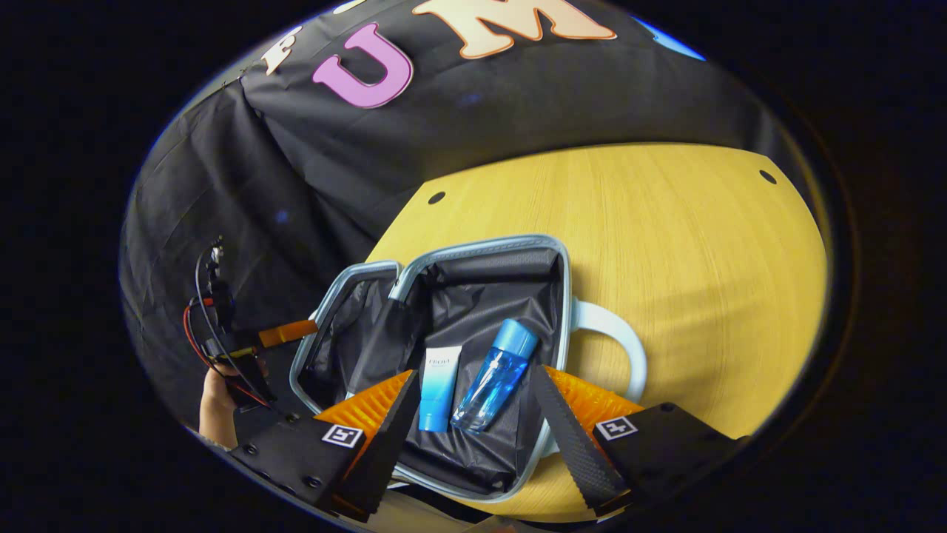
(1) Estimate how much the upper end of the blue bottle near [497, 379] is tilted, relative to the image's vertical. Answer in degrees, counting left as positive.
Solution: -31
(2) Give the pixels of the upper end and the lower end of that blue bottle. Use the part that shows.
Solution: [527, 325] and [464, 431]
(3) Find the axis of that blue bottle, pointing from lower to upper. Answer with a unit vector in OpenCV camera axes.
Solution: x=0.43, y=-0.88, z=0.21
